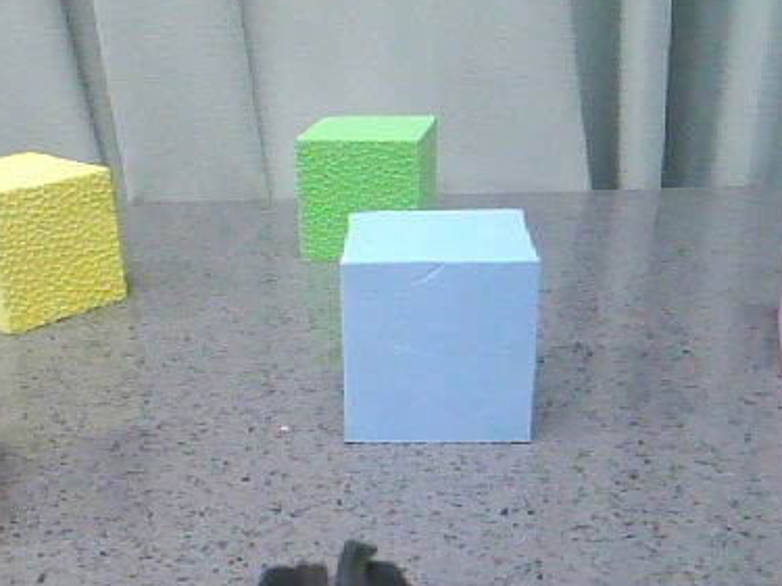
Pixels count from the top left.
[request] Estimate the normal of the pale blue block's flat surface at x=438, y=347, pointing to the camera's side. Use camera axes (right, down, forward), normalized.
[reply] x=-0.03, y=0.34, z=-0.94
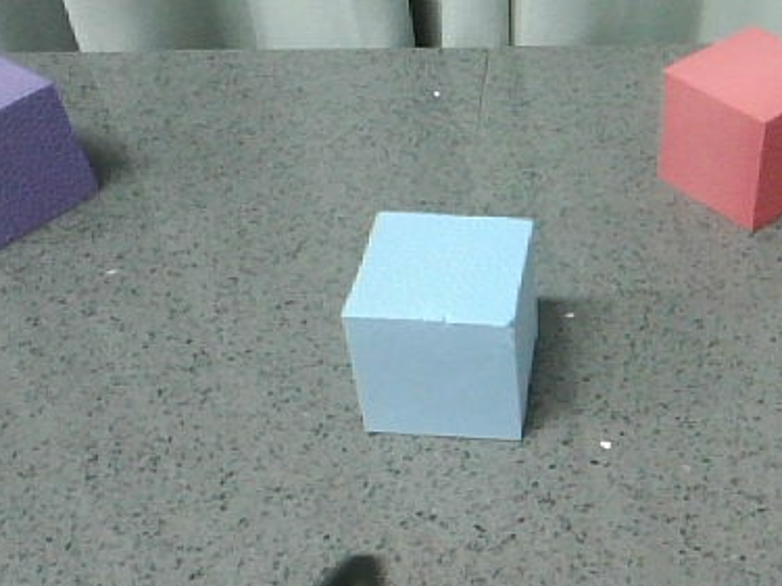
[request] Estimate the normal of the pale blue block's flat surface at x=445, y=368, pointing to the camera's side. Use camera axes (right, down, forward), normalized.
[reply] x=-0.21, y=0.67, z=-0.72
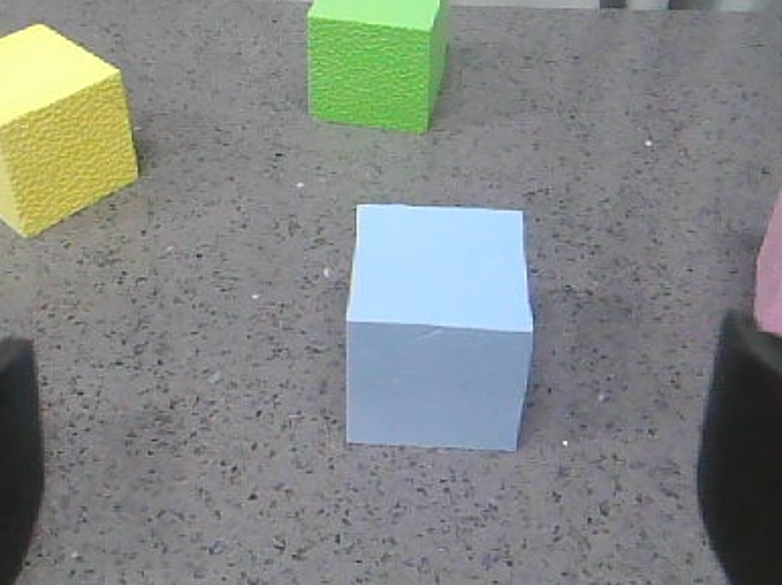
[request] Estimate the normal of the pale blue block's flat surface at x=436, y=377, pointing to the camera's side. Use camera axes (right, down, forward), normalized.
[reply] x=-0.06, y=0.70, z=-0.71
